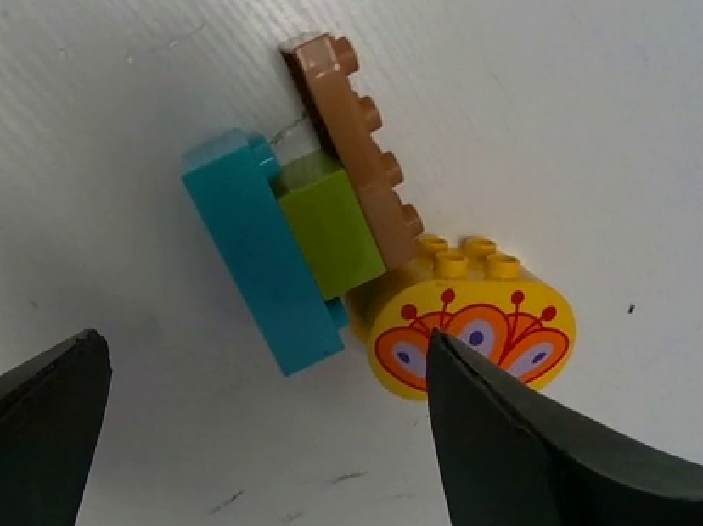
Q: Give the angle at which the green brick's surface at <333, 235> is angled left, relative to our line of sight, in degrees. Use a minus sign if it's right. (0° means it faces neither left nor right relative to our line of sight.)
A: -12
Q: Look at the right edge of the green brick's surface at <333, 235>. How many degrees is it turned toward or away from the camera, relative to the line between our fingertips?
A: 8° away from the camera
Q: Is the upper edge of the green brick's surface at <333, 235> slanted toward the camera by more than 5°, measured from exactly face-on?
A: yes
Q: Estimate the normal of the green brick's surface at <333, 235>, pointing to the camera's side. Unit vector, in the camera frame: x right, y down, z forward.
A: [0.22, 0.34, -0.92]
